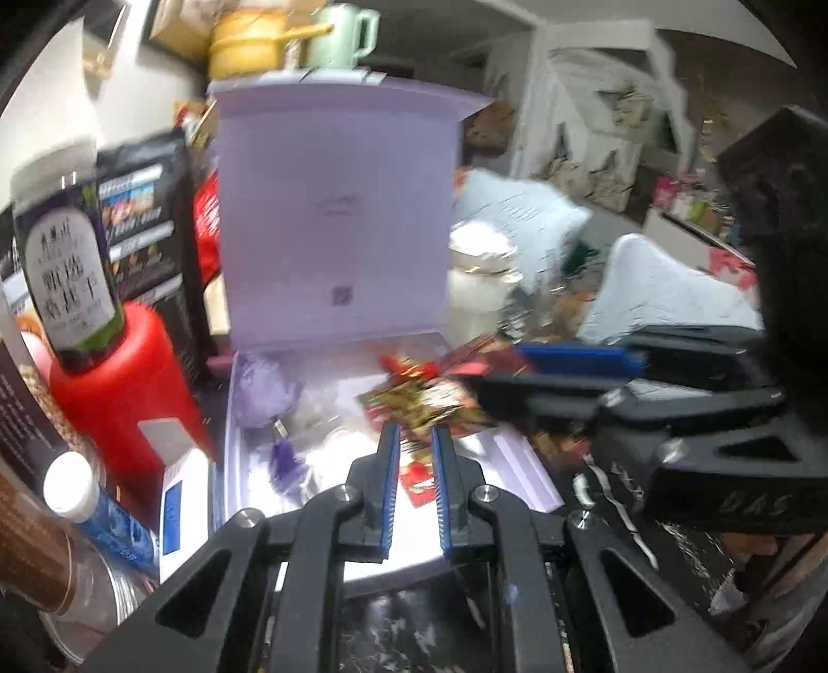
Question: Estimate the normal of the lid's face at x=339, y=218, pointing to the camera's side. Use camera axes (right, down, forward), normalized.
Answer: x=0.35, y=0.40, z=-0.85

